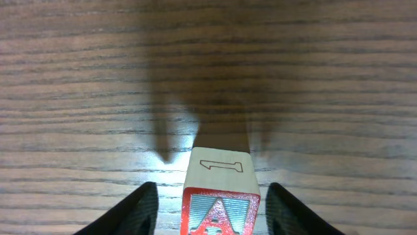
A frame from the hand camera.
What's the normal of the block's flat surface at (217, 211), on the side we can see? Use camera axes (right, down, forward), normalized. [-0.03, 0.32, -0.95]
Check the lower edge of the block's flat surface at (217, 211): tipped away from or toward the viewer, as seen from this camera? away
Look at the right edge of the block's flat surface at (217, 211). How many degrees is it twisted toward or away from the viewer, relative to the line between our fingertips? toward by 1°
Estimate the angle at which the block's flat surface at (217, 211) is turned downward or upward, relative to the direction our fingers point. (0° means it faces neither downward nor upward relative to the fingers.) up by 7°
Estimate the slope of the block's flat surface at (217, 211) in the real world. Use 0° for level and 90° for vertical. 2°
